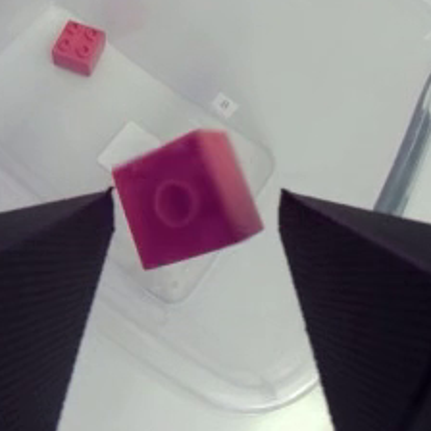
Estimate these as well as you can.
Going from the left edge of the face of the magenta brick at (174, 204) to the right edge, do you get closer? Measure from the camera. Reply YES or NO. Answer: YES
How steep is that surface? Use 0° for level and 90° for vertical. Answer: 35°.
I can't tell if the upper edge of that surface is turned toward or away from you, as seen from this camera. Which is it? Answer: Toward me.
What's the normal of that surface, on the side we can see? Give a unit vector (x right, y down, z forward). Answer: x=-0.21, y=0.25, z=-0.95
